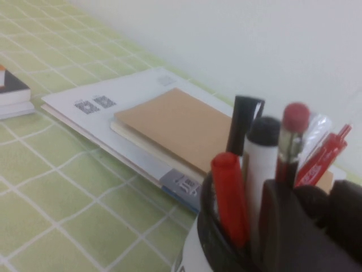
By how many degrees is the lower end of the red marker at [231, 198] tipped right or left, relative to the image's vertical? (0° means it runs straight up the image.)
right by 9°
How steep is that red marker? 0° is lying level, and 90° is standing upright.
47°
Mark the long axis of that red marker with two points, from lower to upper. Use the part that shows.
[239, 247] and [224, 152]
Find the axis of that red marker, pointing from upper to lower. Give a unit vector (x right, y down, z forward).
[0.15, 0.99, -0.02]
